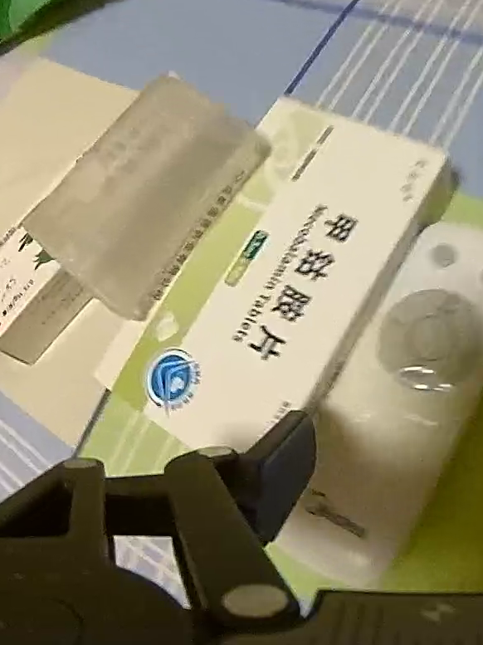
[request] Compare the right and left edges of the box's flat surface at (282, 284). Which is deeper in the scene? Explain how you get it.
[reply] Normal (right, down, forward): (-0.35, -0.35, -0.87)
Result: the left edge
